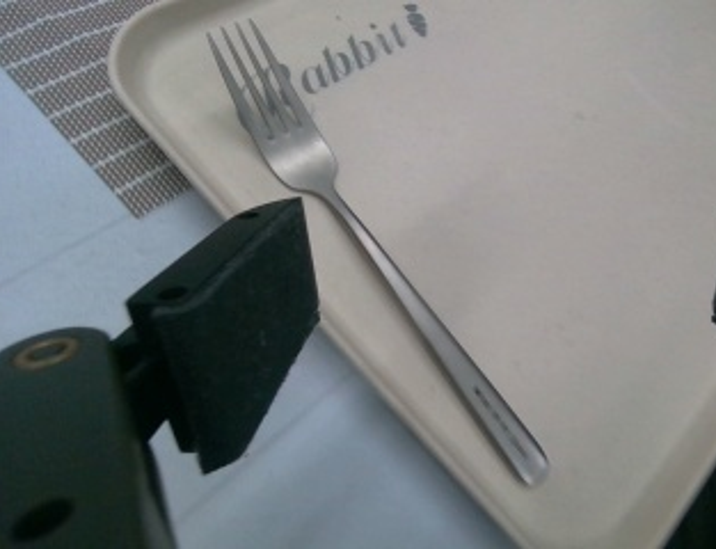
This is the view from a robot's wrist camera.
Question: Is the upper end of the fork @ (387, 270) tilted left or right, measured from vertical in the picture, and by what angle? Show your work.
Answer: Ends: upper (210, 33); lower (544, 479)
Result: 37 degrees left.

